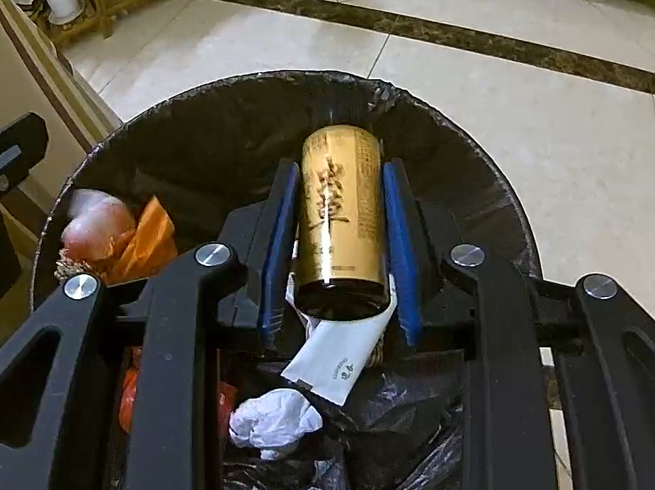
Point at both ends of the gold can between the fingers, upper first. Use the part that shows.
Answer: (340, 126) and (343, 319)
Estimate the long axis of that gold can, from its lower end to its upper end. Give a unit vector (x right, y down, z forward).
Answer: (0.00, -0.96, 0.28)
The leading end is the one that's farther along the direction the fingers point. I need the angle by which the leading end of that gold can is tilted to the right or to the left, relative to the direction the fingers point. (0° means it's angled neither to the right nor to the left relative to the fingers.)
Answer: Left by 1 degree
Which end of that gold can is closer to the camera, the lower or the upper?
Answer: Lower
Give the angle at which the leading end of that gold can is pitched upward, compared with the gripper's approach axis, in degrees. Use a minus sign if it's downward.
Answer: 35
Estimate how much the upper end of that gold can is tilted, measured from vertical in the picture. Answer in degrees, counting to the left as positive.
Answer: 1
